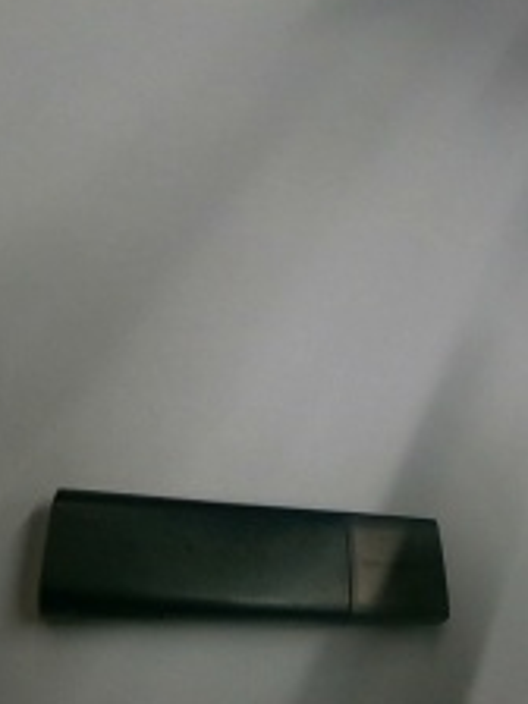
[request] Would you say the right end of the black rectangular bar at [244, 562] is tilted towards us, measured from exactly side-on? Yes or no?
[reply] no
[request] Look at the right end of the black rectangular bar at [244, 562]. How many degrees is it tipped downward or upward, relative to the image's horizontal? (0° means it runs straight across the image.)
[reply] down by 3 deg
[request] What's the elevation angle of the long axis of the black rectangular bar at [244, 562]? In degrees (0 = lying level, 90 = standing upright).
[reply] 2 deg
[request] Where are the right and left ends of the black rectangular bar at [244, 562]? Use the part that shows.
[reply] [445, 572] and [44, 552]
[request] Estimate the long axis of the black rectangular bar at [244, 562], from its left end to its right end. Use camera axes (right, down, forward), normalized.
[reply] (0.98, 0.09, 0.18)
